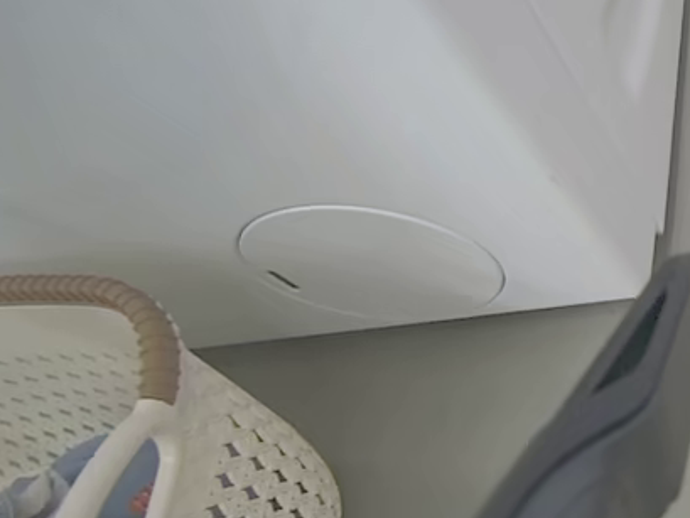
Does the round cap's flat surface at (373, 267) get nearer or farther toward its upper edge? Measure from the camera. nearer
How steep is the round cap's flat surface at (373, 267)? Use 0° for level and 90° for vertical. 90 degrees
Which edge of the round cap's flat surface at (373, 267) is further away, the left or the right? left
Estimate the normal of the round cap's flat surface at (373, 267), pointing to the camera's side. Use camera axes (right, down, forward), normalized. x=-0.23, y=0.87, z=-0.44
